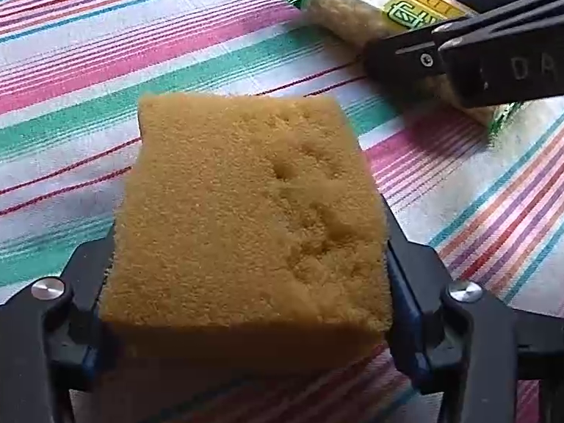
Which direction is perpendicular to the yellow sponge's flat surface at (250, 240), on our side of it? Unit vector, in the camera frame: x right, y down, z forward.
x=0.17, y=-0.56, z=-0.81
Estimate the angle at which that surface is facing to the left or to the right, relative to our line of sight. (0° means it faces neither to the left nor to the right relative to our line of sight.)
8 degrees to the right.
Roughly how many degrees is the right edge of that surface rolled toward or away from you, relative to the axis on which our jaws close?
6 degrees away from me.
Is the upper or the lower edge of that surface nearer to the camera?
The lower edge.
